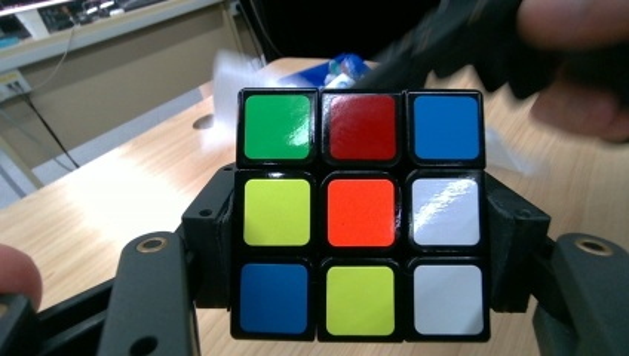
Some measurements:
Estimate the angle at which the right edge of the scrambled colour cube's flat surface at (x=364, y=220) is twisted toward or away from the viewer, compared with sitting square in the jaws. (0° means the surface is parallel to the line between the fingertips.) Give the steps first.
Normal (right, down, forward): x=-0.03, y=-0.12, z=-0.99
Line between the fingertips: x=1.00, y=0.00, z=0.00
Result: Toward the viewer by 2 deg.

